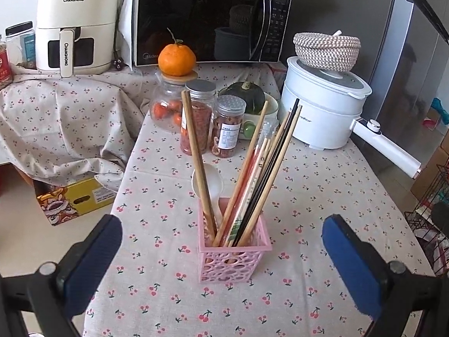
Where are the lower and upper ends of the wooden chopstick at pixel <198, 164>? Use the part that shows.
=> <214, 239> and <184, 90>
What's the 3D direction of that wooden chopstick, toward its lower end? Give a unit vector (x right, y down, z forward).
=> (0.14, 0.89, 0.43)
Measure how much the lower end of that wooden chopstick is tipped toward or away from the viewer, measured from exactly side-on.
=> away by 26 degrees
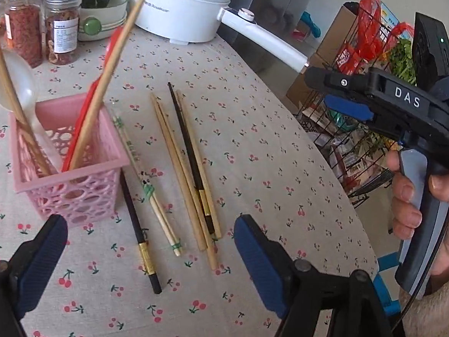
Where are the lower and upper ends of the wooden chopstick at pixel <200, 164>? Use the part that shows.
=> <219, 238> and <177, 90>
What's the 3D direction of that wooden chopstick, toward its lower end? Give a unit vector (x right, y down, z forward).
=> (0.28, 0.83, -0.48)
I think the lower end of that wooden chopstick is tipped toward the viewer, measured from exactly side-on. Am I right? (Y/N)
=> Y
